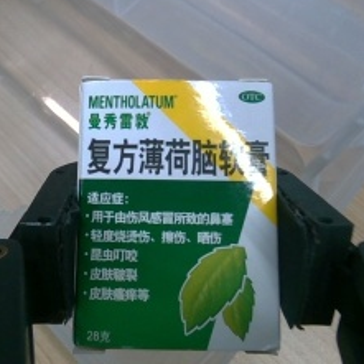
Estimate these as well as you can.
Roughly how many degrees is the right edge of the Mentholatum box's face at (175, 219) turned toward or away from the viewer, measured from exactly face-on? 4 deg away from the viewer
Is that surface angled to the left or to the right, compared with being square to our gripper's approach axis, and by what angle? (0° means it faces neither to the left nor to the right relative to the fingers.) 3 deg to the left
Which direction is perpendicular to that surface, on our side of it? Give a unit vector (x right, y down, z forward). x=0.09, y=-0.11, z=-0.99
